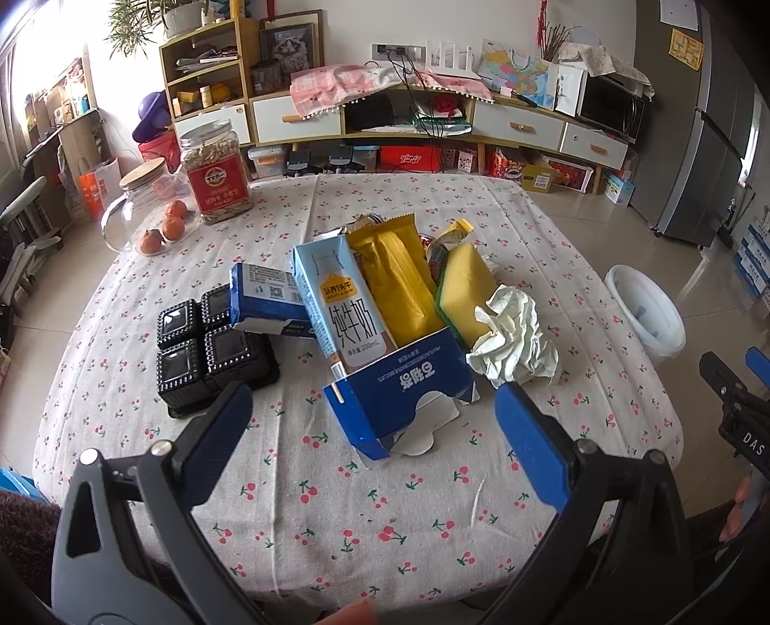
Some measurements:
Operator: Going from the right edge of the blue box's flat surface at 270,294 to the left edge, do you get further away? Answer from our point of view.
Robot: Nope.
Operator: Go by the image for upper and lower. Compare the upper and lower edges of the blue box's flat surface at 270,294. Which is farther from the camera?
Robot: The upper edge.
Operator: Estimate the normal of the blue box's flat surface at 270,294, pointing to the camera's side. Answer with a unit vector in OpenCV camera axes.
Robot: x=0.57, y=-0.61, z=-0.55
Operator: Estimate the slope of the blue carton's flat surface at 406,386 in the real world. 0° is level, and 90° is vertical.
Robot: 29 deg.
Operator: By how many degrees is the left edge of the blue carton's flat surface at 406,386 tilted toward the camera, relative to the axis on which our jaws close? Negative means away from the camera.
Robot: 17
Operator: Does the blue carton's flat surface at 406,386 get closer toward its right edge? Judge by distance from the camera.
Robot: Nope.
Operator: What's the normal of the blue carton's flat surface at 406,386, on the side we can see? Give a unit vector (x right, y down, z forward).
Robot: x=0.34, y=-0.27, z=-0.90
